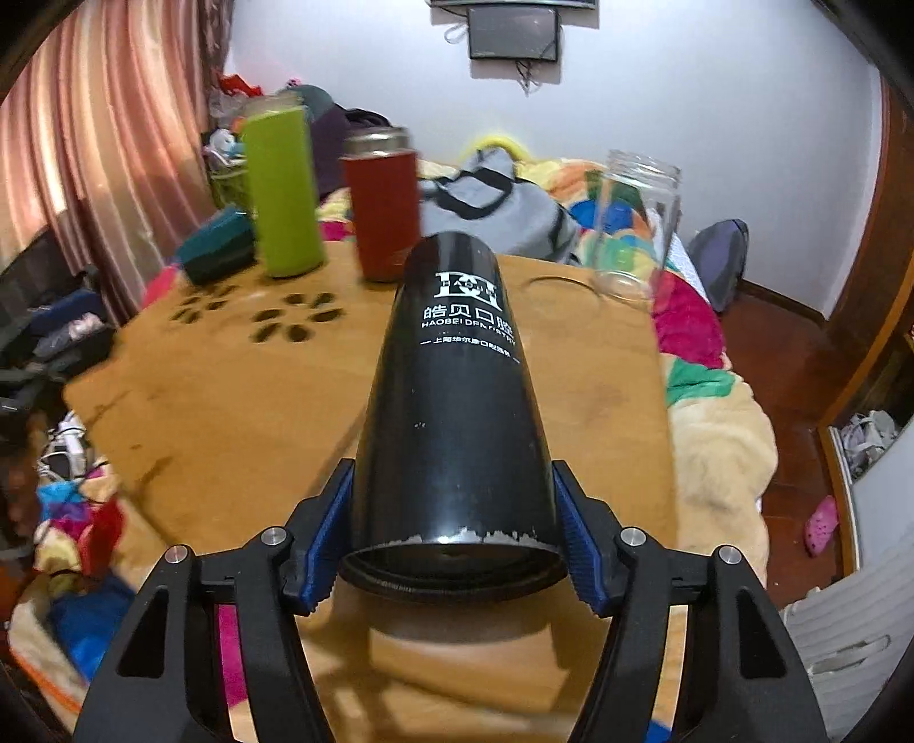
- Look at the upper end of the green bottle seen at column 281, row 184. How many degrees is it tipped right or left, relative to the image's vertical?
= 7° left.
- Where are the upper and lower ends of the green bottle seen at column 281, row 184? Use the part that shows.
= column 274, row 93 and column 296, row 275
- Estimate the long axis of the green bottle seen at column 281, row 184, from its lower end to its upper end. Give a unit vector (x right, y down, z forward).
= [0.04, -0.77, -0.64]
